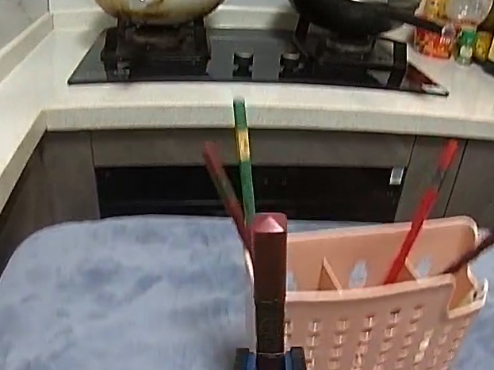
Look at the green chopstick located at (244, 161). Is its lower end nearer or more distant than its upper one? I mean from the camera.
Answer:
More distant
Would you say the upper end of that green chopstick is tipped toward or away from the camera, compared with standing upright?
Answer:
Away from the camera
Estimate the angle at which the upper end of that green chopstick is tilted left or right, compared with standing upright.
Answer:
8 degrees left
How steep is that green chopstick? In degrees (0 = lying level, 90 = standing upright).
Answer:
71 degrees
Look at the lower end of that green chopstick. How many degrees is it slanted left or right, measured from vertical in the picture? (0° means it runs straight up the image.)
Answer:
6 degrees right
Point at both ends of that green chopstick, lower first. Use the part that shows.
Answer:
(251, 225) and (238, 98)
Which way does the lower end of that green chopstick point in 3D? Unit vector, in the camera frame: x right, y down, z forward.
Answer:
(0.10, 0.97, 0.22)
